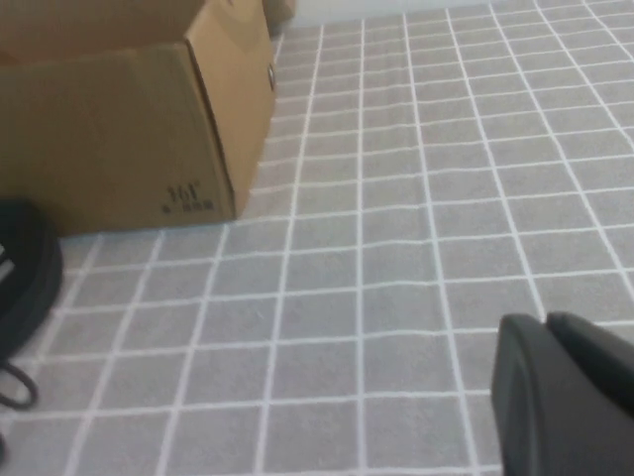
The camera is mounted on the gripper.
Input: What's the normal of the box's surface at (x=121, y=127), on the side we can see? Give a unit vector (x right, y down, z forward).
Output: (-0.07, 0.64, -0.77)
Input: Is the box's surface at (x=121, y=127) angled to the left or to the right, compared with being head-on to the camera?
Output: left
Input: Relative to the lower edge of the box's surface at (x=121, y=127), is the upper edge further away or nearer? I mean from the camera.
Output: nearer
